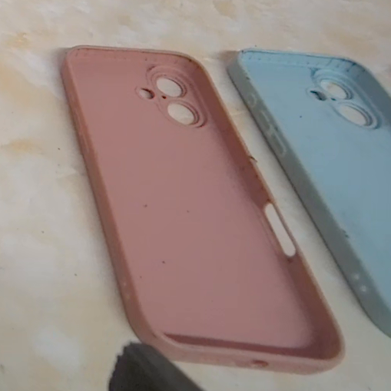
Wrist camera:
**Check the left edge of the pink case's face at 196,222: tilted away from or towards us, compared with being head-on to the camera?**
Towards.

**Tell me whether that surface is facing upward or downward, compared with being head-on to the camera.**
Up.

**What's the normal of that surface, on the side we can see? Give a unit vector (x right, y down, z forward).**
[0.48, -0.57, -0.67]

